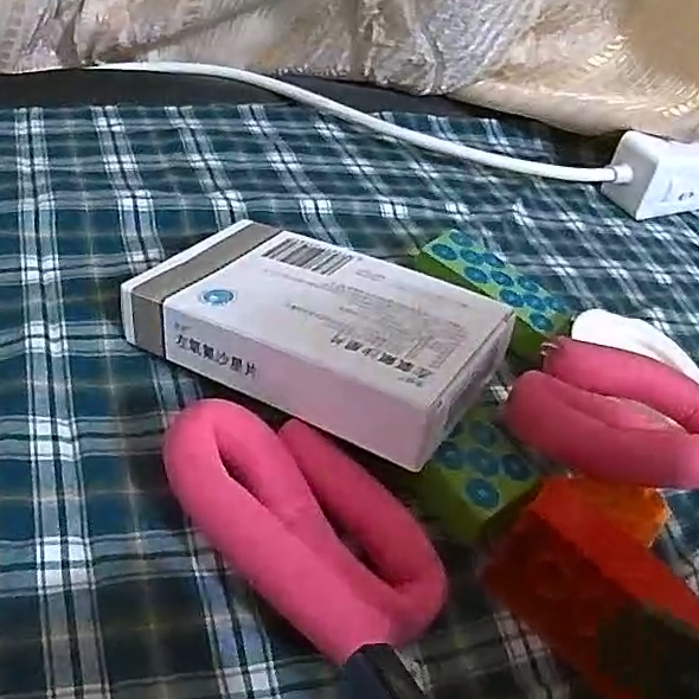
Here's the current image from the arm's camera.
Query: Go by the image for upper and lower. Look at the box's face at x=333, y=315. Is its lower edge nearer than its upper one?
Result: Yes.
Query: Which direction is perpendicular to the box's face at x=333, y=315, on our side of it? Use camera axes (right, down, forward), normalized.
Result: (0.08, -0.84, -0.53)
